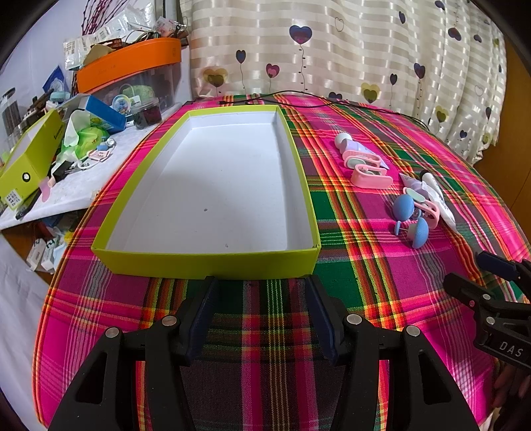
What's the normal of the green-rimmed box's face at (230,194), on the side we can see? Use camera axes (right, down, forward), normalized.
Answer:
(-0.01, -0.70, -0.72)
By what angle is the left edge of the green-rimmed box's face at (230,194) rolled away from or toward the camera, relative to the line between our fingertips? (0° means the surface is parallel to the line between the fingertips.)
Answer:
Away by 2 deg.
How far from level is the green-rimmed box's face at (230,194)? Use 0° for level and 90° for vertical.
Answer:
1 deg.
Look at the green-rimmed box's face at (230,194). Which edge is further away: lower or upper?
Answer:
Upper.
